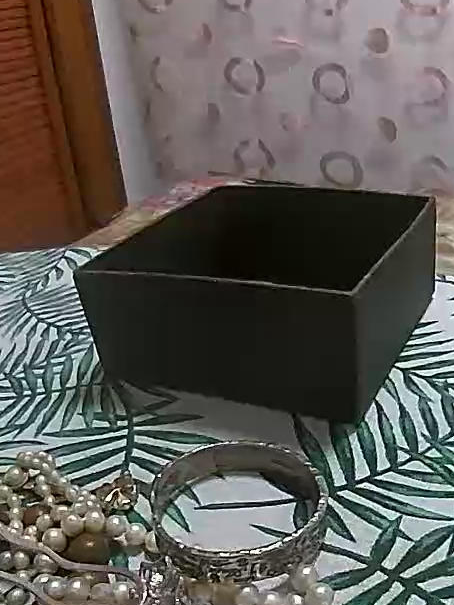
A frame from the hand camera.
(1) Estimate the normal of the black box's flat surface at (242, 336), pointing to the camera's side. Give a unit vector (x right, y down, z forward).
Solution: x=-0.48, y=0.45, z=-0.75
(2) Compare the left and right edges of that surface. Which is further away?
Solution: The left edge
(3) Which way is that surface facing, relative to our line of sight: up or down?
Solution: Down
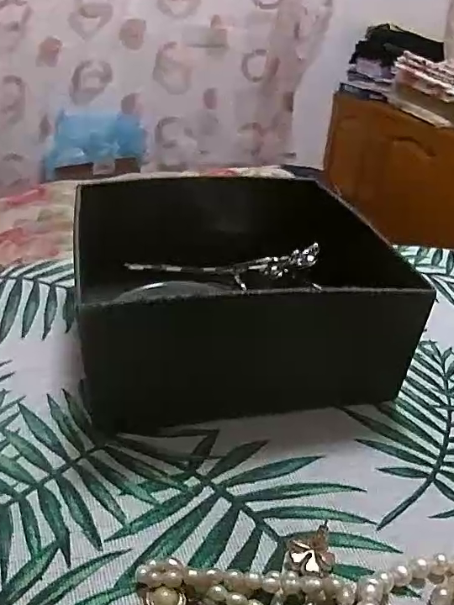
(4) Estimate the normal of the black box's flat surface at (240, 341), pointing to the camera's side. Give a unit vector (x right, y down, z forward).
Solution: x=0.24, y=0.53, z=-0.81
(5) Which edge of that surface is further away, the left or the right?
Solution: The right edge
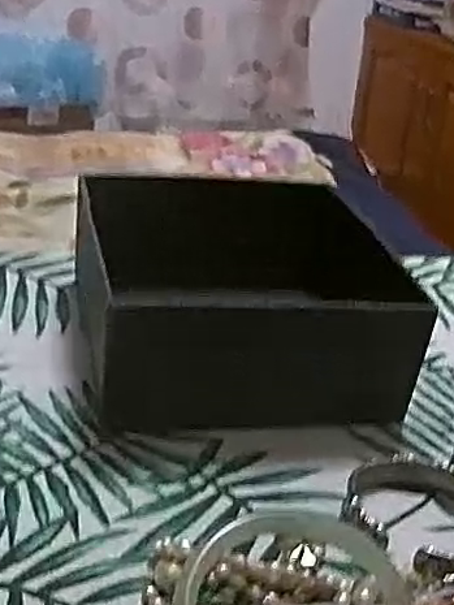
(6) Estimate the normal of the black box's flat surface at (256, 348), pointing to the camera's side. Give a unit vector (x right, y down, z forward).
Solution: x=0.23, y=0.50, z=-0.83
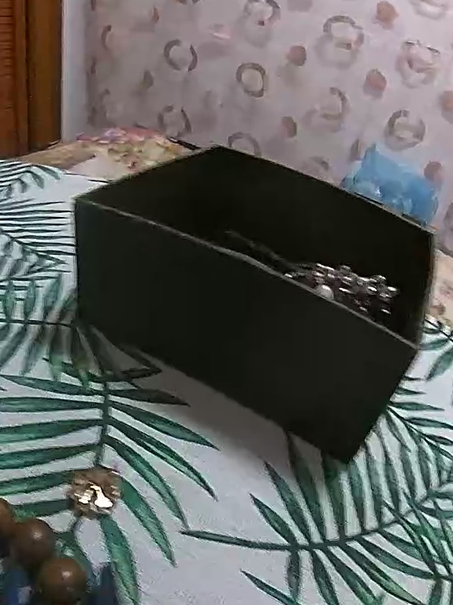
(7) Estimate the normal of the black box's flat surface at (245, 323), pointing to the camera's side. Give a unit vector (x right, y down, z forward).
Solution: x=-0.42, y=0.43, z=-0.80
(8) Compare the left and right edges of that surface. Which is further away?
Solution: The left edge
